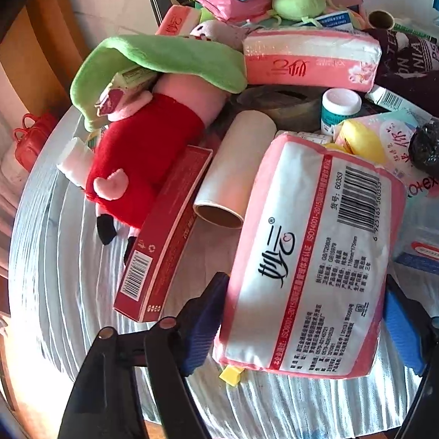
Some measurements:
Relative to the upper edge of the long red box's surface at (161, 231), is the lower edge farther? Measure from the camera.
No.
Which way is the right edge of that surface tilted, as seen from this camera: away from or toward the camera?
Toward the camera.
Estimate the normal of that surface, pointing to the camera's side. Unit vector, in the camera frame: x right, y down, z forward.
[-0.11, -0.38, -0.92]
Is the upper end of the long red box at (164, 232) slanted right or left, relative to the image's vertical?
Right.
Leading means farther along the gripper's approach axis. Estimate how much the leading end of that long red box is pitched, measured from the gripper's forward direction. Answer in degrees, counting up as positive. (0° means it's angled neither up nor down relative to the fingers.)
51
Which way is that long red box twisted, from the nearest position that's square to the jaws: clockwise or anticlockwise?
Clockwise.
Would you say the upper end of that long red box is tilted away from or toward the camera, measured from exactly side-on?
Away from the camera.
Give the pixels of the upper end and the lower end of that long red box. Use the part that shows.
(204, 146) and (137, 322)
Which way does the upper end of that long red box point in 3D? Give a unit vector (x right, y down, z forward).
[0.34, -0.90, 0.27]
